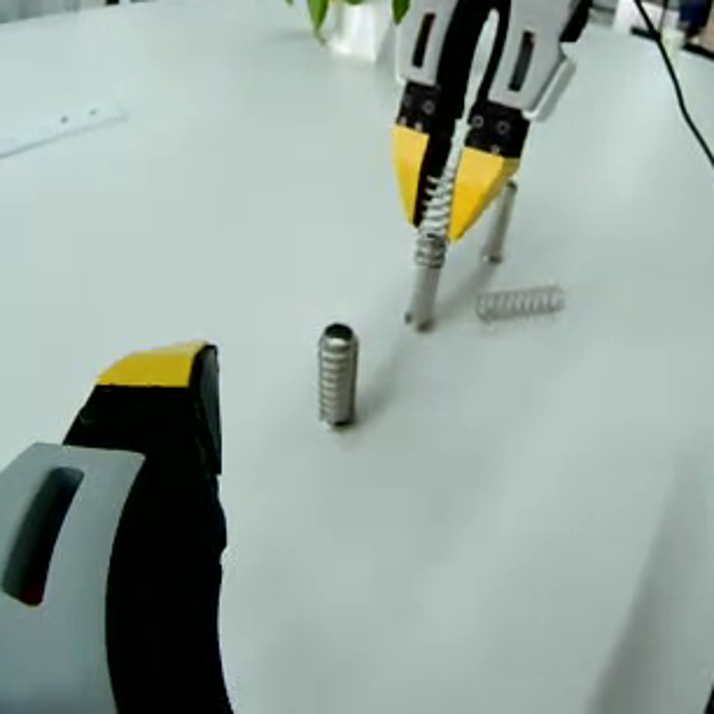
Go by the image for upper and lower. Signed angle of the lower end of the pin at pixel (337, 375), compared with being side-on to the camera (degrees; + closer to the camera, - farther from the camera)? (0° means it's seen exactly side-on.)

-51

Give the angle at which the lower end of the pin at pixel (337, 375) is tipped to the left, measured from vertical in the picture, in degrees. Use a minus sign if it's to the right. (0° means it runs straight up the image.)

2

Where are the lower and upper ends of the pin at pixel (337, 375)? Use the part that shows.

(336, 427) and (339, 323)

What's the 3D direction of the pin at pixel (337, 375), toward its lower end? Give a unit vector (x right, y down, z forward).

[-0.06, 0.67, 0.74]

